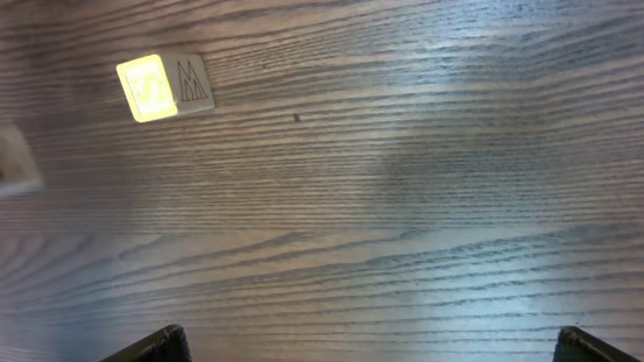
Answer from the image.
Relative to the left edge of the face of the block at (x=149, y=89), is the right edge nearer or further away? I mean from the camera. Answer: Nearer
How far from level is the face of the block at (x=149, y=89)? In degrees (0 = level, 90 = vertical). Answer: 0°
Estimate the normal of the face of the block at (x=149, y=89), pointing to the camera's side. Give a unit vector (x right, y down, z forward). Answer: (-0.40, 0.29, -0.87)
